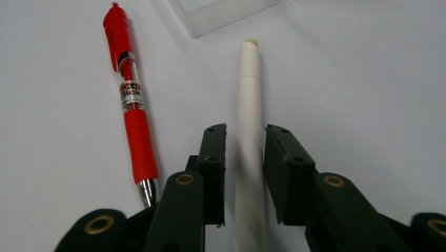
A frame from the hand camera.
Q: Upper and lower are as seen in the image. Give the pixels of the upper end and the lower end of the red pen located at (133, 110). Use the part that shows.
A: (112, 3) and (152, 205)
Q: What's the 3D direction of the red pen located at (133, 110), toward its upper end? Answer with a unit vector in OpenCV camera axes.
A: (-0.32, -0.87, 0.38)
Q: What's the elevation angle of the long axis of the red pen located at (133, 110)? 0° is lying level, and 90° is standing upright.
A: 2°
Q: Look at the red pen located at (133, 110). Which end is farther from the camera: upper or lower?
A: upper
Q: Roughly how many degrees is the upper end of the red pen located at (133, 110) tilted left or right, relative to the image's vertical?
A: 11° left
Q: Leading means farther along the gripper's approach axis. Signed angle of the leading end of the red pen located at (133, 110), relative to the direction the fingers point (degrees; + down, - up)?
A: -48
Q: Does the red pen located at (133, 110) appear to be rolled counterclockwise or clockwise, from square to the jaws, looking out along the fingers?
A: counterclockwise
